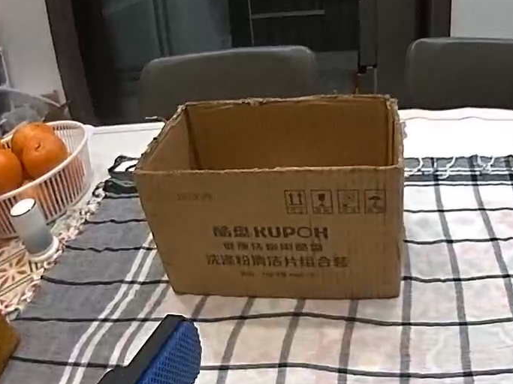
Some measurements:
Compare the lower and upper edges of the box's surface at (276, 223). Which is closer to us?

Upper

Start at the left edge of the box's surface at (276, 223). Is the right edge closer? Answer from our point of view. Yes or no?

Yes

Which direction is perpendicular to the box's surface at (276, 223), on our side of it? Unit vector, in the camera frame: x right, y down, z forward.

x=-0.20, y=0.57, z=-0.79

